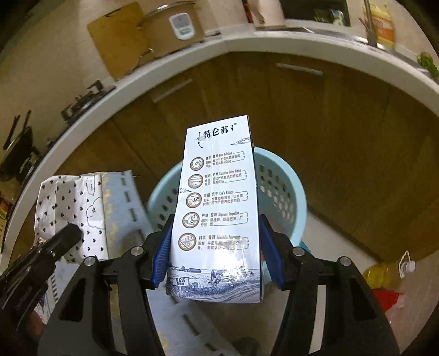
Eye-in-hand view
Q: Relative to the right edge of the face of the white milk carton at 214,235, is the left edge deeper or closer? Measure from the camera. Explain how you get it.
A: Normal (right, down, forward): x=-0.30, y=-0.50, z=-0.81
Result: deeper
